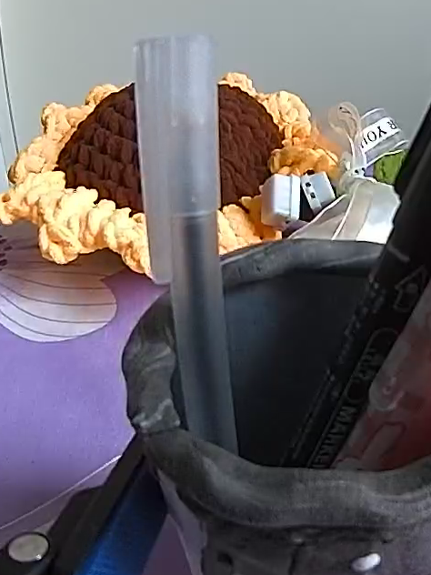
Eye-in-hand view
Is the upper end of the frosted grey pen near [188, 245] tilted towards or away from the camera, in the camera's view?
Towards.
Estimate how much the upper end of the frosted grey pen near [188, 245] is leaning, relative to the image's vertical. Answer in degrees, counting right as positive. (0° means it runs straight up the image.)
-7
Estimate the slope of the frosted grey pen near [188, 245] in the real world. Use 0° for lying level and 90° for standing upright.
77 degrees.
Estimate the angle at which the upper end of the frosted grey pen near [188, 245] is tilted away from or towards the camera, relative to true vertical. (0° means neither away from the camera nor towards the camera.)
13 degrees away.
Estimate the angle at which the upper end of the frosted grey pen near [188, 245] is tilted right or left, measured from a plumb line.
1 degree left.
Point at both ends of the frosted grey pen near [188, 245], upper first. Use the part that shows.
[172, 36] and [219, 454]
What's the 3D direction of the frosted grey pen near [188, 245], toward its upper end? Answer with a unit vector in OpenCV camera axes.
[-0.11, -0.93, -0.35]
